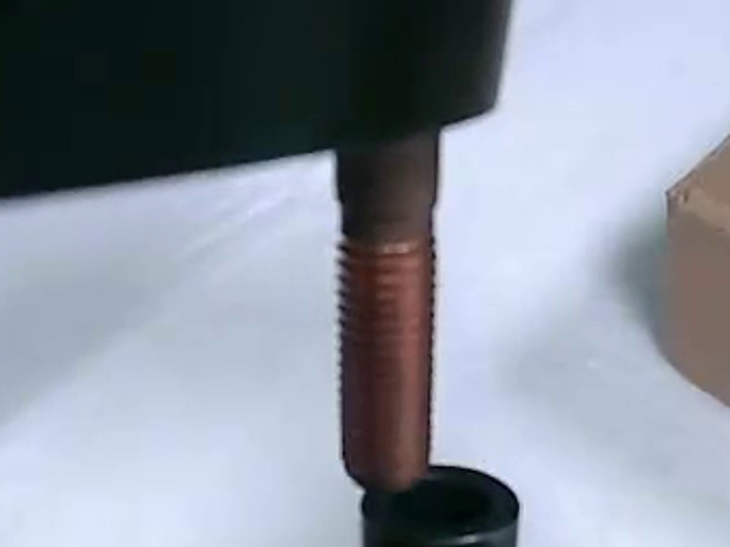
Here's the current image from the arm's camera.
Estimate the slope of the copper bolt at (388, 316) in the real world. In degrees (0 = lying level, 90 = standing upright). 64°
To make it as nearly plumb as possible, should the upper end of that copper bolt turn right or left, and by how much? Turn it left by 17°
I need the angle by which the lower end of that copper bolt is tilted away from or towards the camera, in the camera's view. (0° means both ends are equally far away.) Away by 26°
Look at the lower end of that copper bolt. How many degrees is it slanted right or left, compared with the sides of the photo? 0°
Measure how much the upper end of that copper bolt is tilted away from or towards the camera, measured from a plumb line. Away by 21°
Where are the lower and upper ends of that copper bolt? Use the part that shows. (390, 490) and (387, 130)
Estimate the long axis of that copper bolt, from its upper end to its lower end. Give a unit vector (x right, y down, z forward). [0.01, 0.92, 0.39]
